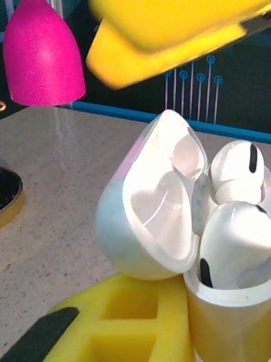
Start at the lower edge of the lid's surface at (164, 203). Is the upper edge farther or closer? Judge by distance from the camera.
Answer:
farther
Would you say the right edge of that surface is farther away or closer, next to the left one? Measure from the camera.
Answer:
farther away
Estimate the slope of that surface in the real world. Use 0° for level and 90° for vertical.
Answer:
49 degrees
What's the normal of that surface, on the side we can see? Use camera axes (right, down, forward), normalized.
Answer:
x=0.71, y=-0.50, z=-0.50
